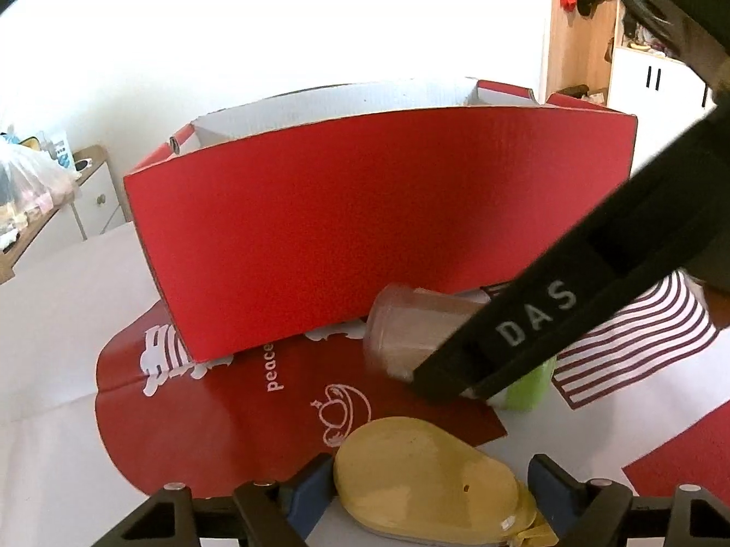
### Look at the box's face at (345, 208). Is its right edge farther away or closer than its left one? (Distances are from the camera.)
farther away

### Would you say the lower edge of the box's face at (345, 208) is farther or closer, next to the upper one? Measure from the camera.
farther

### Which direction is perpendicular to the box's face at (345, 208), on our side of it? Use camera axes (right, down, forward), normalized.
(0.27, 0.52, -0.81)

